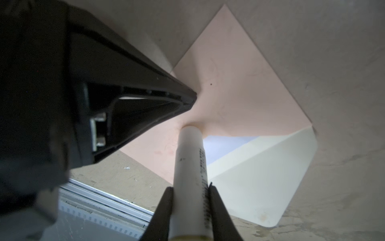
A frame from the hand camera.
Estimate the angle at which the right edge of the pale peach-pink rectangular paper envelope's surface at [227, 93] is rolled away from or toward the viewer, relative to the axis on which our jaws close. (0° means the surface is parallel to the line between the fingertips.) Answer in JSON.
{"direction": "toward", "degrees": 8}
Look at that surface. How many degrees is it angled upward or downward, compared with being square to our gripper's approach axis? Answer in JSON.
{"direction": "down", "degrees": 6}
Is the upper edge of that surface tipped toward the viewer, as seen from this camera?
yes
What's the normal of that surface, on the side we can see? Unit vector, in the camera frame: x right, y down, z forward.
x=-0.12, y=0.54, z=-0.83
